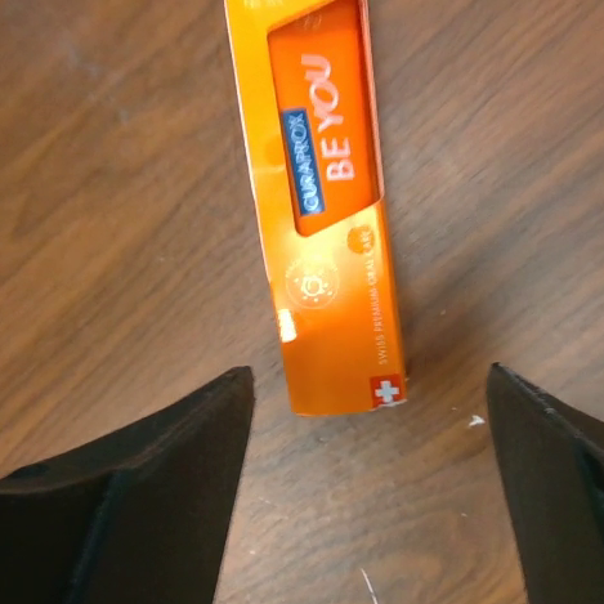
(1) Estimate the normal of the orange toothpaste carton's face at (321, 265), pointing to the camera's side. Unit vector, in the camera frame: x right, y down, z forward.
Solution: x=-0.20, y=0.09, z=-0.98
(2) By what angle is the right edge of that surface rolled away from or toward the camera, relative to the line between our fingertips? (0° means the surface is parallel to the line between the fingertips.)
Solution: 4° toward the camera
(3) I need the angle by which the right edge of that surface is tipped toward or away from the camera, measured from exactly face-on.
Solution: 9° toward the camera
